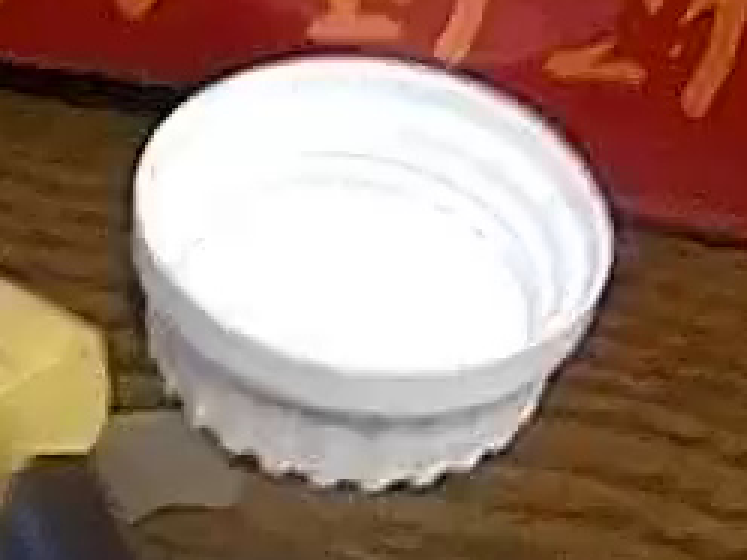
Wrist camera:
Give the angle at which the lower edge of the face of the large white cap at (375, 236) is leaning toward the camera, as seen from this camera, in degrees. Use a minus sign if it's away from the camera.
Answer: 45
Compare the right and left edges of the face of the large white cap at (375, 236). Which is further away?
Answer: The right edge.
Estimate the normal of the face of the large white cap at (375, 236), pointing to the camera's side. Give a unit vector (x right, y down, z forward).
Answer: (0.12, -0.69, -0.71)
